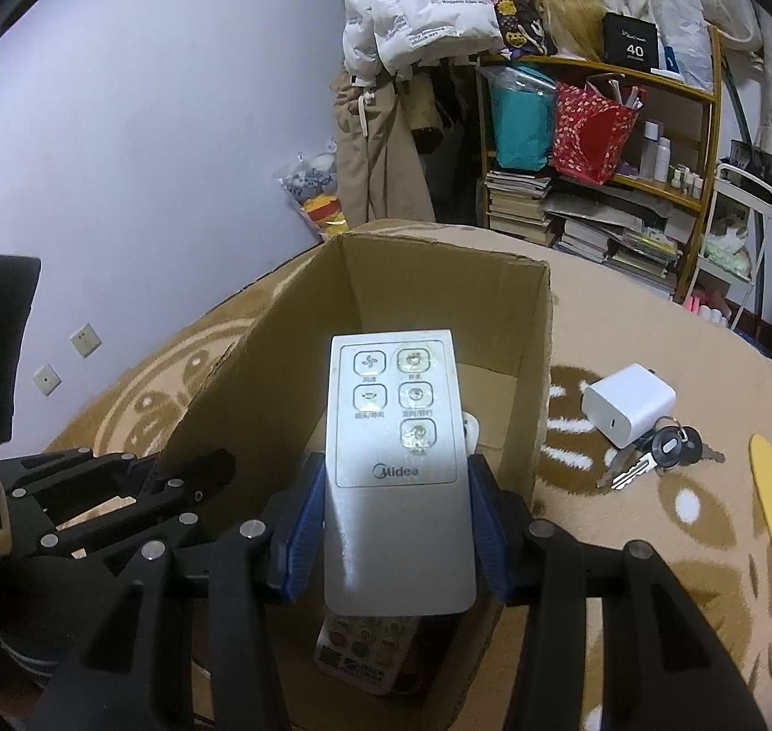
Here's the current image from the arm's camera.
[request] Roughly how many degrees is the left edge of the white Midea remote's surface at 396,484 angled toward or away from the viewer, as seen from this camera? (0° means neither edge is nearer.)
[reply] Away from the viewer by 5°
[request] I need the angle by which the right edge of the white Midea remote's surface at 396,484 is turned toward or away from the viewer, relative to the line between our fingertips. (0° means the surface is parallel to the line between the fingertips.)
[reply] Toward the viewer by 6°
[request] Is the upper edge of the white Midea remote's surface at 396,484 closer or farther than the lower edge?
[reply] Farther
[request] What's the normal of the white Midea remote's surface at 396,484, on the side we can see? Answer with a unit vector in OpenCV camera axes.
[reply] x=-0.12, y=-0.50, z=-0.86
